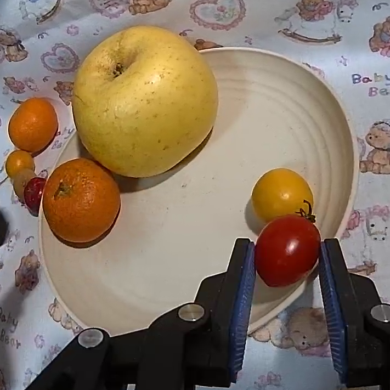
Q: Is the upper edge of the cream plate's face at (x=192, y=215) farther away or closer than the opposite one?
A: farther away
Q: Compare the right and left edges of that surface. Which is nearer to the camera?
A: the right edge
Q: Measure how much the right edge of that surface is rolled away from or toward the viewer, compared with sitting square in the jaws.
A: toward the viewer by 9 degrees
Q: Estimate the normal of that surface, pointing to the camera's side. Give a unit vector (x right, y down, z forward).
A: [-0.38, -0.45, -0.81]
